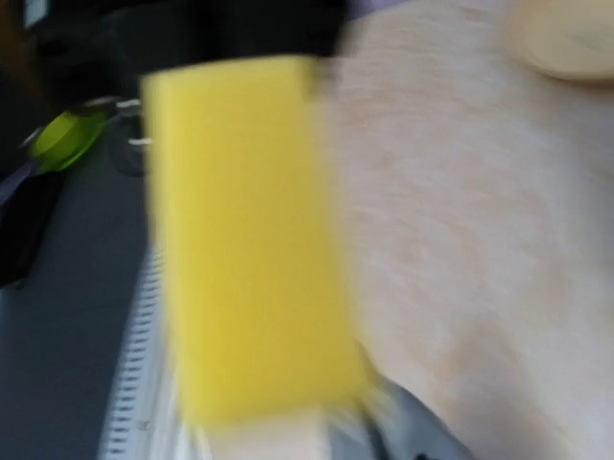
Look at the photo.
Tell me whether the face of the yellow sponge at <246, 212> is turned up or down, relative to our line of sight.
up
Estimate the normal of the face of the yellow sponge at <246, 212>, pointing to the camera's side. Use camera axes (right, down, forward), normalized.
x=0.03, y=-0.45, z=-0.89
